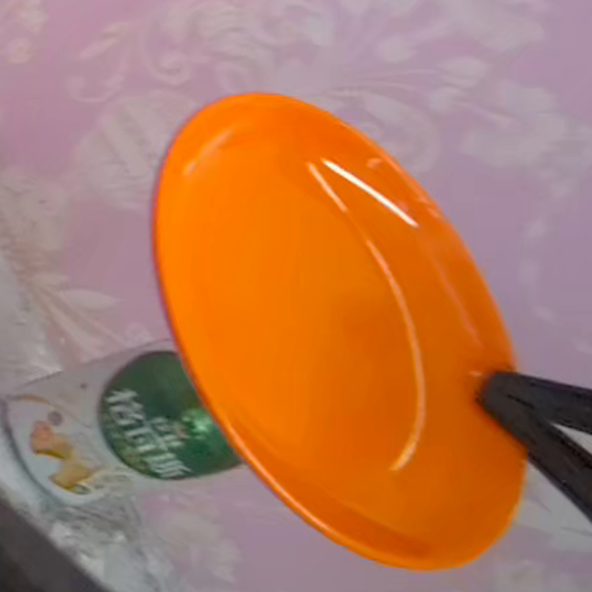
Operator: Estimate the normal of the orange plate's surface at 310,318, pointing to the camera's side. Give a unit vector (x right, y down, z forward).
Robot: x=0.83, y=-0.16, z=-0.53
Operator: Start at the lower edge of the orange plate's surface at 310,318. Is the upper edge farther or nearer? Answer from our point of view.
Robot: Farther.
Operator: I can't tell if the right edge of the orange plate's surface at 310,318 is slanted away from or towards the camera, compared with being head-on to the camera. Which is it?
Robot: Away.
